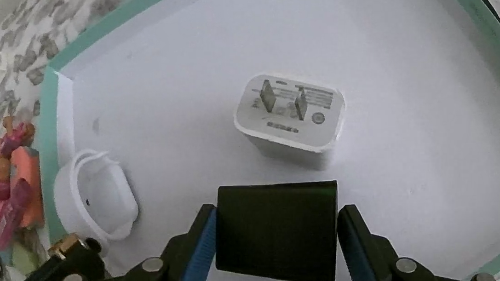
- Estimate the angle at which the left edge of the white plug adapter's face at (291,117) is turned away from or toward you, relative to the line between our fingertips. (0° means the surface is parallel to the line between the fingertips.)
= 10 degrees away
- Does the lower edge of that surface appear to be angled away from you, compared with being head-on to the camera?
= nope
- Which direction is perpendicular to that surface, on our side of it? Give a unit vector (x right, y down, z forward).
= (-0.26, -0.24, -0.94)
